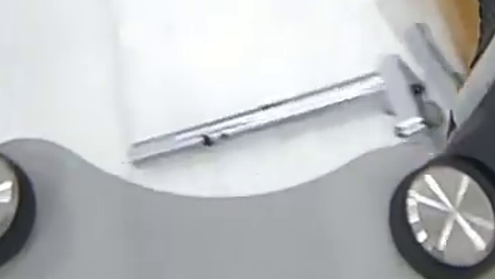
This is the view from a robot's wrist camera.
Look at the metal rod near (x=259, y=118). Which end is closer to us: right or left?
the right end
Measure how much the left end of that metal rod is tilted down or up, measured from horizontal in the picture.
down by 16°
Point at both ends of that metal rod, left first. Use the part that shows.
(x=129, y=156) and (x=384, y=81)
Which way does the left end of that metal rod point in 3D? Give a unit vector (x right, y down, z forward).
[-0.84, 0.21, 0.50]
